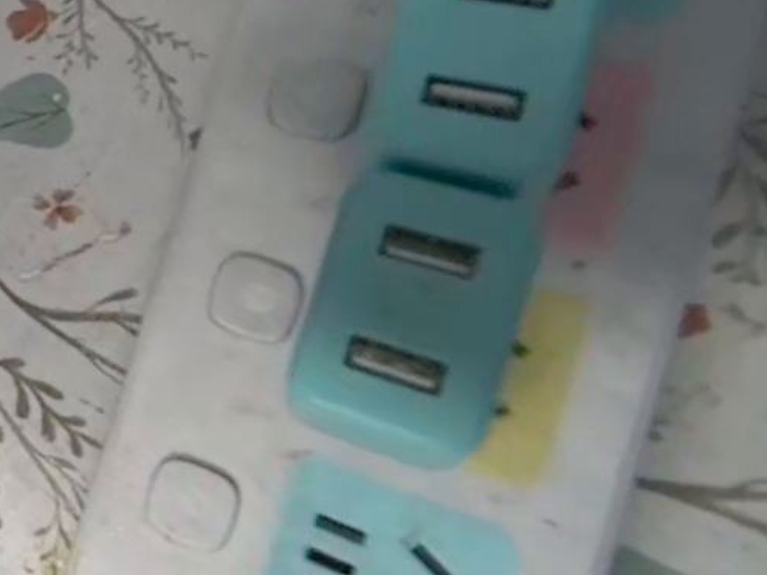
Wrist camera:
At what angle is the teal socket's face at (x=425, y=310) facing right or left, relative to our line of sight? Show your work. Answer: Normal (right, down, forward): (0.06, -0.14, -0.99)
Result: 5° right
